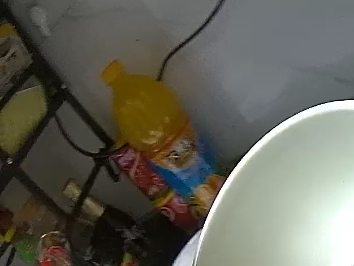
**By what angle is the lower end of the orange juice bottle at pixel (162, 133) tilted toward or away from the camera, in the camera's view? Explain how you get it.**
Ends: lower (217, 202); upper (112, 61)
Axis, upper to lower (right, down, forward): (0.63, 0.76, 0.16)
Result: Away by 8°.

